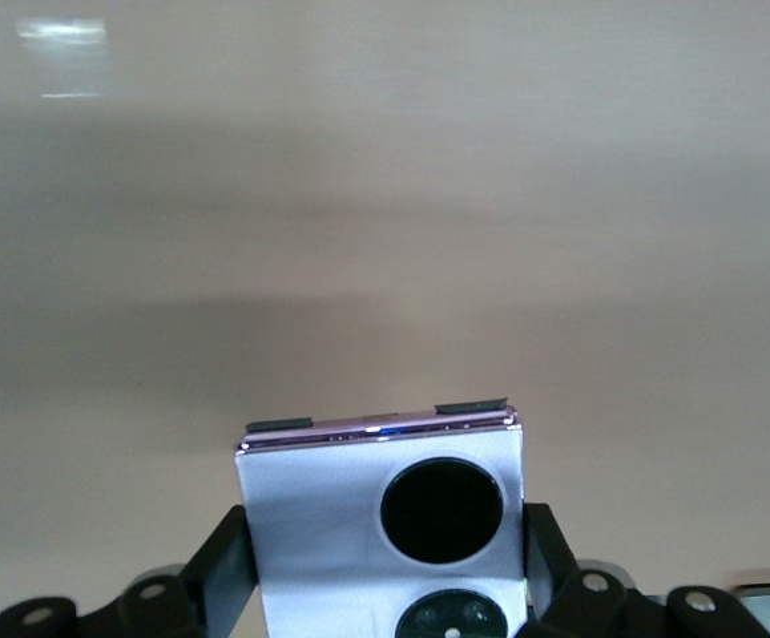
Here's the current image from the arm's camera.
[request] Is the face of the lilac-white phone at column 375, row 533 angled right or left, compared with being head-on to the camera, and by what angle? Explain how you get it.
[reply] Normal (right, down, forward): (-0.07, 0.19, -0.98)
Result: Left by 5 deg.
